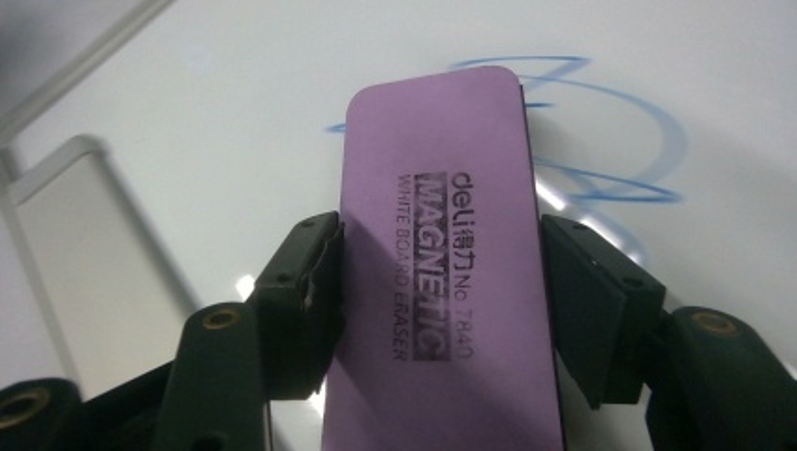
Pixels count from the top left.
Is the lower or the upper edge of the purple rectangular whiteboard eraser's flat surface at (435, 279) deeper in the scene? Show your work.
Normal (right, down, forward): (-0.26, -0.31, -0.91)
Result: upper

